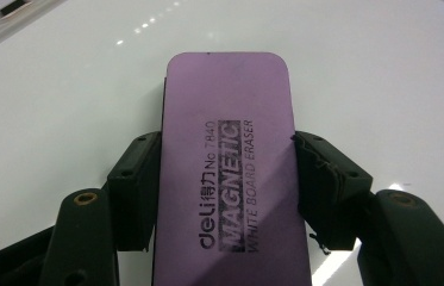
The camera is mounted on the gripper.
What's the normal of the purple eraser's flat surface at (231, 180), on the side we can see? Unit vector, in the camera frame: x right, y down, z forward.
[0.07, -0.33, -0.94]
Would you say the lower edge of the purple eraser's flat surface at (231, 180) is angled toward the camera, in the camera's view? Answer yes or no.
Yes
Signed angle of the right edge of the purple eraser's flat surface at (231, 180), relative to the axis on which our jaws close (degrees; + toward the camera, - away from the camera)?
0
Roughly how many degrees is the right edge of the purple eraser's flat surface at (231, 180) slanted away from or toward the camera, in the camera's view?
Away by 6 degrees
